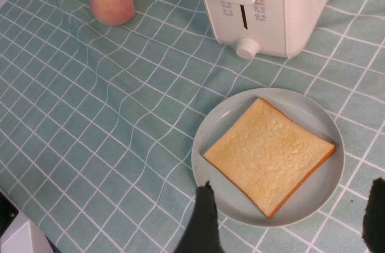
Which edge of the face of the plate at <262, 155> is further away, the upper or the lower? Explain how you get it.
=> Normal (right, down, forward): (-0.28, -0.40, -0.87)
Result: Upper
